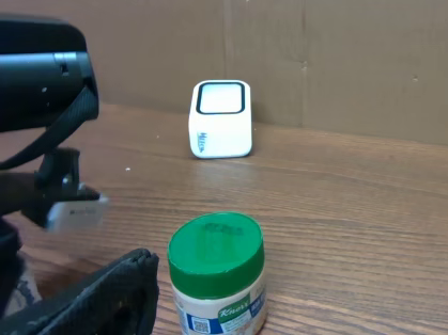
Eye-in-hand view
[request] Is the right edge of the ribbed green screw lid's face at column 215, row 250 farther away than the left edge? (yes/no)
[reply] no
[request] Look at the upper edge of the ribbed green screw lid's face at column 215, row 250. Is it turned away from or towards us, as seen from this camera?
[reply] away
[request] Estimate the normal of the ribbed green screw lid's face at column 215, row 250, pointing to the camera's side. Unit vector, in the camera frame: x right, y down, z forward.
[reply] x=-0.09, y=-0.87, z=-0.49
